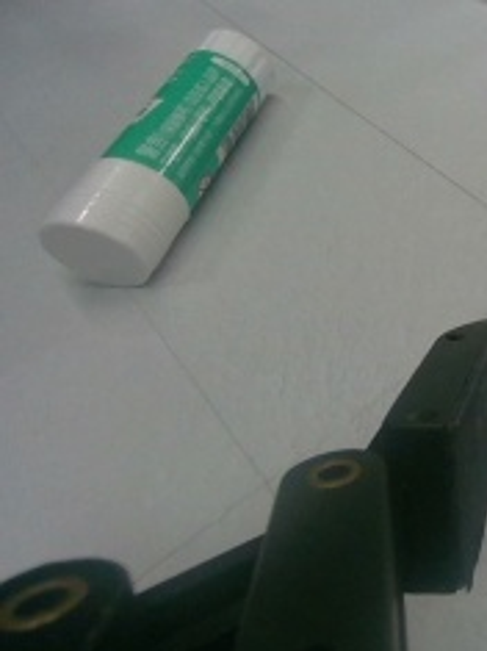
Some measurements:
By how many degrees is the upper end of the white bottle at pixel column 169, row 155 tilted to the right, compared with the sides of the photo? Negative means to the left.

38

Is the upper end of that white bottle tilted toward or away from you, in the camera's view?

Away

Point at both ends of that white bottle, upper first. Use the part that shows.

column 256, row 44 and column 75, row 274

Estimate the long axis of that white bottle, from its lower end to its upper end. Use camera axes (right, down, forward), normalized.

[0.37, -0.80, 0.47]

